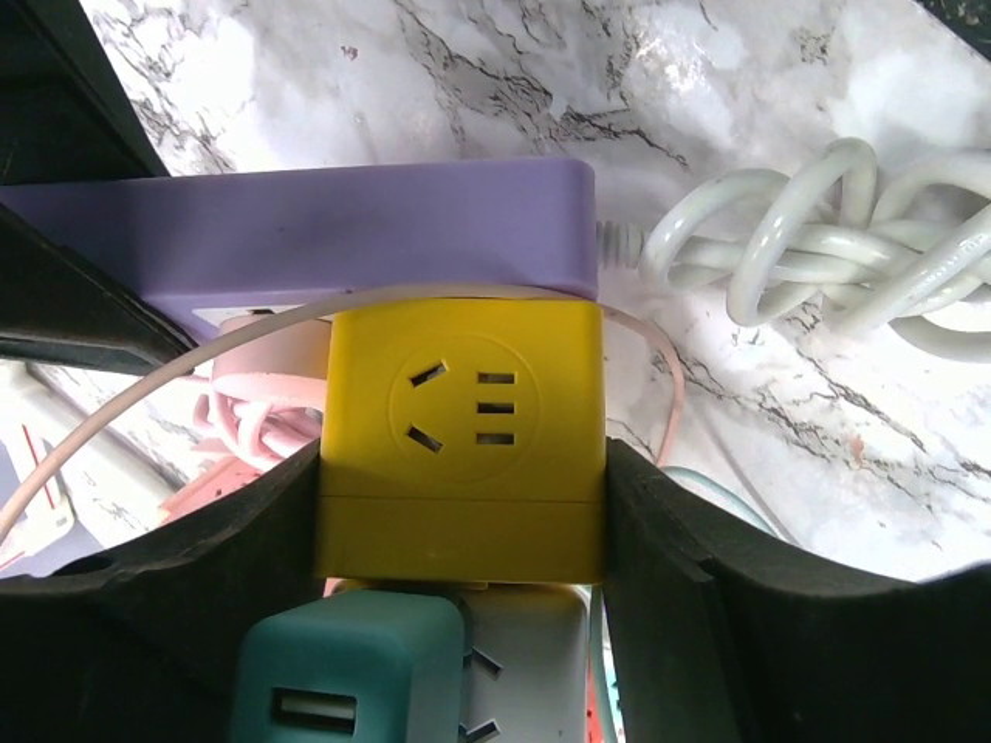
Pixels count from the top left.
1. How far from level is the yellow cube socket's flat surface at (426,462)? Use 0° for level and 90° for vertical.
51°
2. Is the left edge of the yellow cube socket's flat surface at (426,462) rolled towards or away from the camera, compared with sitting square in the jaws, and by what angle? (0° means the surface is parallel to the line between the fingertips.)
0°
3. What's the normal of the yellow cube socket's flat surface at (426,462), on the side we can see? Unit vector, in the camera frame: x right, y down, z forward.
(-0.01, -0.25, -0.97)
